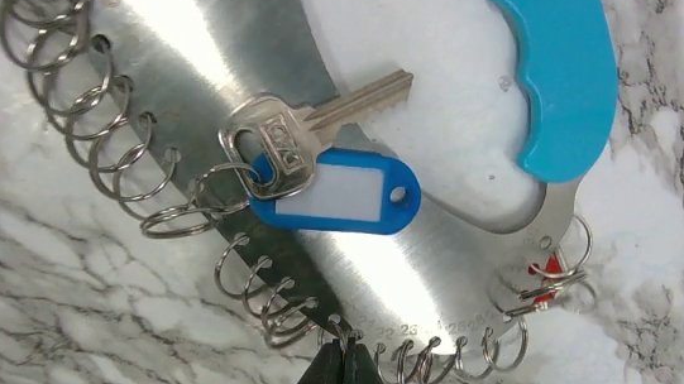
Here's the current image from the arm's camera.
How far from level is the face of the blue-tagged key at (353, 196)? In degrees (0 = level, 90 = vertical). 7 degrees.
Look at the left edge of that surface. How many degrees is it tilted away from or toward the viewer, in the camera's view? Toward by 7 degrees.
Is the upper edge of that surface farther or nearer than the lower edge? Nearer.
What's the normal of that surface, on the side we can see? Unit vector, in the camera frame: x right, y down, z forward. x=0.10, y=0.16, z=-0.98
